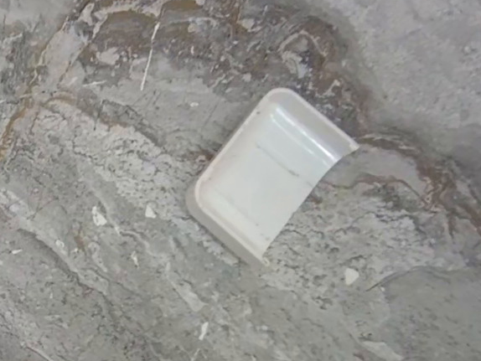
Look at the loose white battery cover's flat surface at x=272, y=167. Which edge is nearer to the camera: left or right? Left.
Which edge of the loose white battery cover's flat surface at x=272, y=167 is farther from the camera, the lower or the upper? Upper.
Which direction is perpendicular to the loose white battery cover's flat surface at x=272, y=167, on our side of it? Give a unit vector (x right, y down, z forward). x=0.47, y=-0.12, z=-0.88
